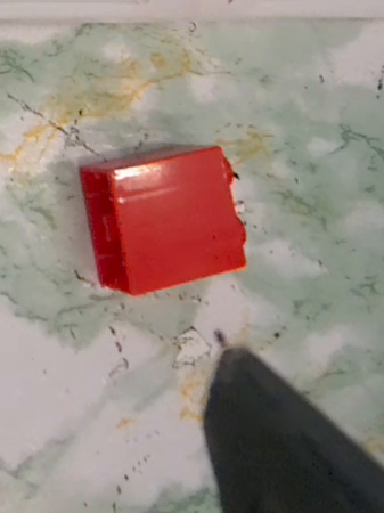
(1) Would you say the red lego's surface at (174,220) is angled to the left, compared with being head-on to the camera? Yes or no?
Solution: no
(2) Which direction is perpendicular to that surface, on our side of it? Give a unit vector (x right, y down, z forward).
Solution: [0.61, 0.09, -0.79]
